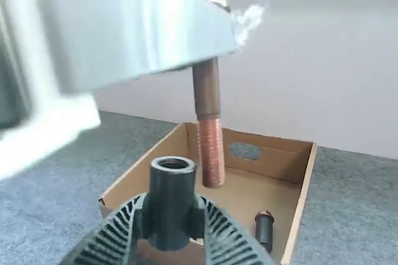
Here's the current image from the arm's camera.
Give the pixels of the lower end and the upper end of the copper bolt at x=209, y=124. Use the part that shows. x=214, y=187 and x=204, y=59
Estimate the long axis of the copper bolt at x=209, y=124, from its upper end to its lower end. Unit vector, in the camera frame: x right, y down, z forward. (0.08, 0.97, 0.21)
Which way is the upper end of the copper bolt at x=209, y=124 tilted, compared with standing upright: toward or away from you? away
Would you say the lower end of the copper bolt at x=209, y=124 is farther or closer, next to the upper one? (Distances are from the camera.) farther
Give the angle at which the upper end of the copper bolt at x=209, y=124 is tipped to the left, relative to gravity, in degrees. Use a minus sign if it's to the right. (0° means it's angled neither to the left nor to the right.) -2
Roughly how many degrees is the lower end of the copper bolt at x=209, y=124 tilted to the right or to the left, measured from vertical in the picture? 4 degrees right
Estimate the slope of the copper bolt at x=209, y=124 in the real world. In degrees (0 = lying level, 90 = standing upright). 73 degrees
